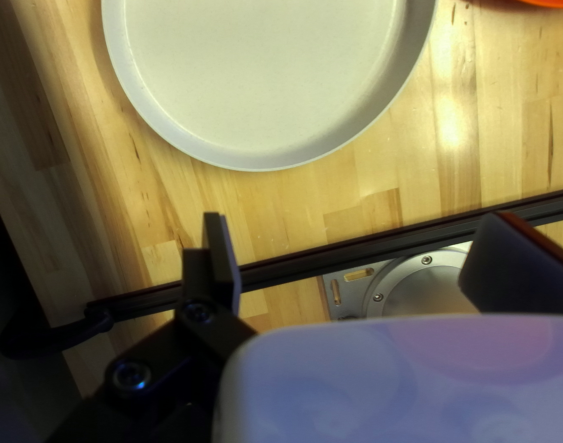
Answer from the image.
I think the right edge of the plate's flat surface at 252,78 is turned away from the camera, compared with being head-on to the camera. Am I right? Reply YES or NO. YES
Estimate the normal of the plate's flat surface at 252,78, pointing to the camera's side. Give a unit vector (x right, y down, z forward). x=0.21, y=0.32, z=-0.92
